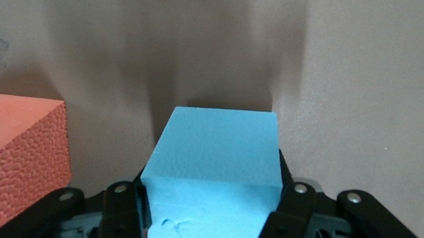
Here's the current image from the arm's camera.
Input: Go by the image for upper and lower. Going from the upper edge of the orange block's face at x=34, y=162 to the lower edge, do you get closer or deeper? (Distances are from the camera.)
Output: deeper
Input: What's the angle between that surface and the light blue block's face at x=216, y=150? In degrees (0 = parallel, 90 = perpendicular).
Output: 87 degrees
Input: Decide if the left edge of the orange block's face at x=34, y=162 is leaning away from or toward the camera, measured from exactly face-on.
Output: toward
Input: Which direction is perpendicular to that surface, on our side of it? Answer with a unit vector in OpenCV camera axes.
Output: [1.00, 0.09, -0.04]
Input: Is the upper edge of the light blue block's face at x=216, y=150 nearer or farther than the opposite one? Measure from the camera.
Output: farther
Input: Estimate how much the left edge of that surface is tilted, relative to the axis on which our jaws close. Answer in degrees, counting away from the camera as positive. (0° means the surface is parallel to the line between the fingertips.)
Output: -3
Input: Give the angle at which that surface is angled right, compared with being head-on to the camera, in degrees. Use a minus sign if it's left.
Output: 0
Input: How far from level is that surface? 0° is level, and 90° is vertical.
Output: 86 degrees
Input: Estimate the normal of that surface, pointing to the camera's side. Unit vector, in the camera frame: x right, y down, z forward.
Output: [0.00, -0.85, -0.53]
